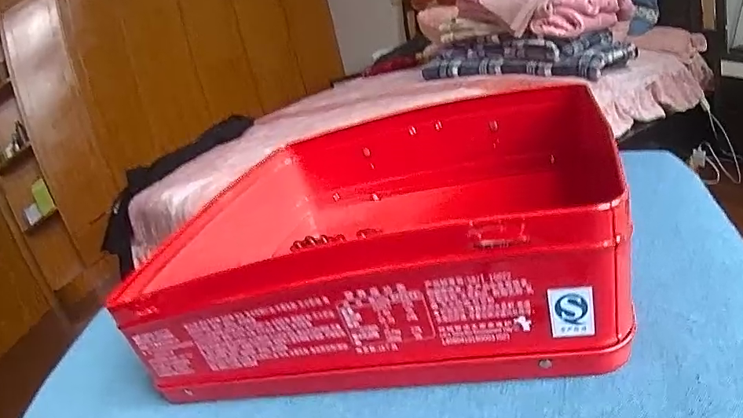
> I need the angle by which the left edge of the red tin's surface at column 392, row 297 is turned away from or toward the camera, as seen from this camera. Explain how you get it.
Normal (right, down, forward): (-0.30, 0.41, -0.86)
Result: 18 degrees away
